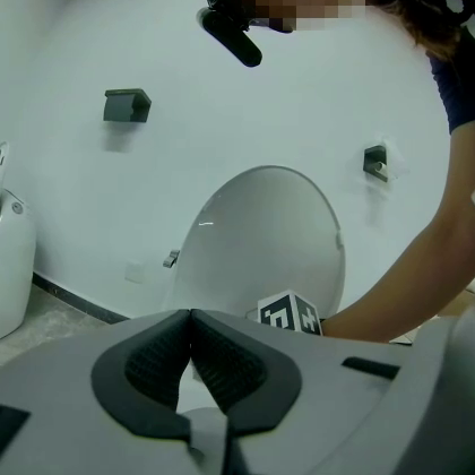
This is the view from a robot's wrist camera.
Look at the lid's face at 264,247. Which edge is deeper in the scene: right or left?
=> The right edge.
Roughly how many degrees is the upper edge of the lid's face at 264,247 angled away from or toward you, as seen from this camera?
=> Toward me by 3°.
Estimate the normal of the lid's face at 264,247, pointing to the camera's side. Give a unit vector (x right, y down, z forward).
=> (0.19, 0.00, -0.98)
